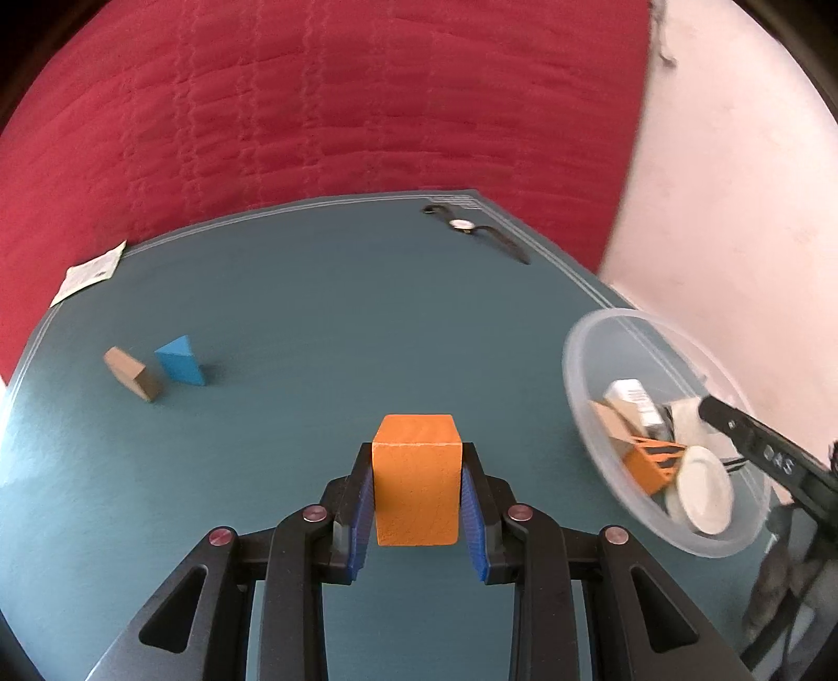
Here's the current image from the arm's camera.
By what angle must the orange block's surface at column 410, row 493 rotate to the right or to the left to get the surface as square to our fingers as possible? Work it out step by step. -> Normal (right, down, forward): (-0.02, 0.02, -1.00)
Fingers: (-0.01, -0.18, 0.98)
Result: turn it to the right by 2°
